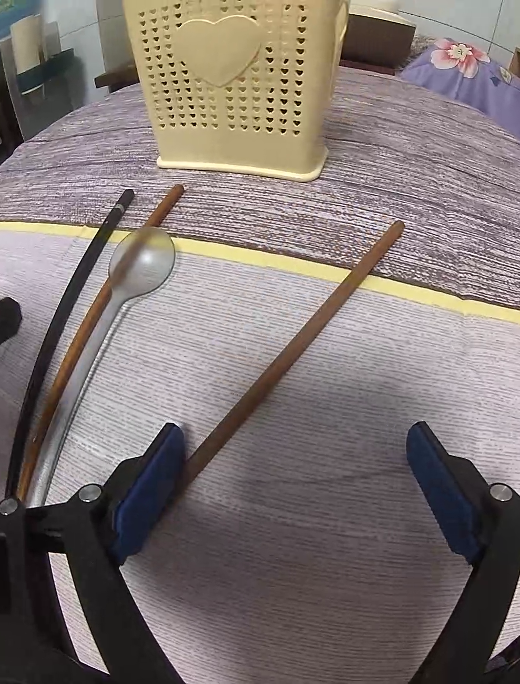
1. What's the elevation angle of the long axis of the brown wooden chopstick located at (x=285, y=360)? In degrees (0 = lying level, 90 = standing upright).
0 degrees
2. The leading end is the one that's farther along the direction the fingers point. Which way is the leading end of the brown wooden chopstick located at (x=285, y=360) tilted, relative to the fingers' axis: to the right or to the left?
right
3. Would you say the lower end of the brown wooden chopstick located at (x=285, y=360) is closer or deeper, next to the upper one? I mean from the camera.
closer
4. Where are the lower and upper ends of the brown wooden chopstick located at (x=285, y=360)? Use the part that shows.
(x=167, y=496) and (x=402, y=223)
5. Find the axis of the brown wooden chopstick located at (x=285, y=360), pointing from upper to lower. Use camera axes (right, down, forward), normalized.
(-0.64, 0.69, -0.34)
